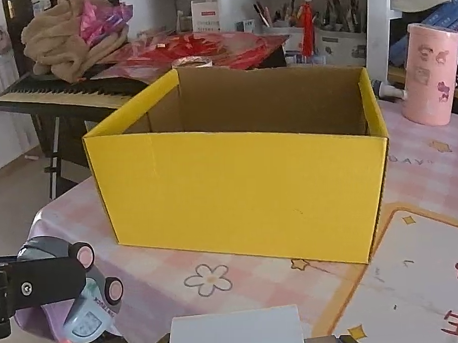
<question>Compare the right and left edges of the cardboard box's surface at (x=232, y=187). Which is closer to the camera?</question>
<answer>the right edge</answer>
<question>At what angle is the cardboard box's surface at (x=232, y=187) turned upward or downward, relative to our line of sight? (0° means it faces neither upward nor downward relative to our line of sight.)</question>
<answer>33° downward</answer>
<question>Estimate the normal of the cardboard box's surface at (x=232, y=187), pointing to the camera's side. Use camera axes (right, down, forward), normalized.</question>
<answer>[-0.23, 0.50, -0.83]</answer>
